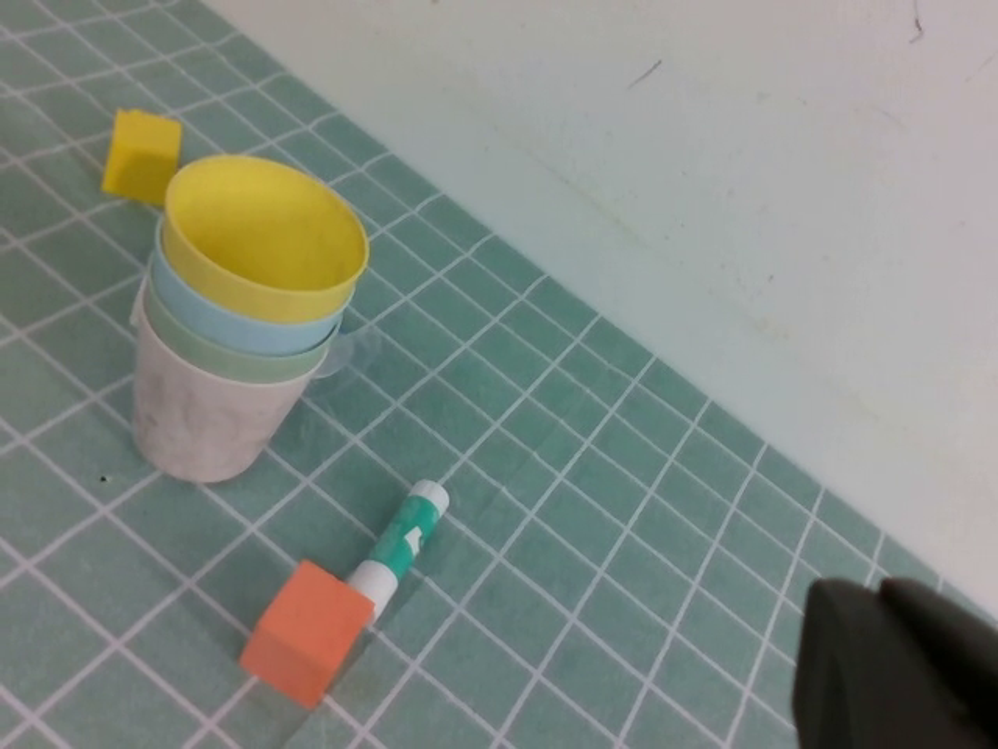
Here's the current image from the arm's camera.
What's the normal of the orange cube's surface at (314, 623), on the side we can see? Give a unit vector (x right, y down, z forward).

x=0.48, y=-0.54, z=-0.69

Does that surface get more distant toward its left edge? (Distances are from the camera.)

no

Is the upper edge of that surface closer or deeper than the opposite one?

deeper

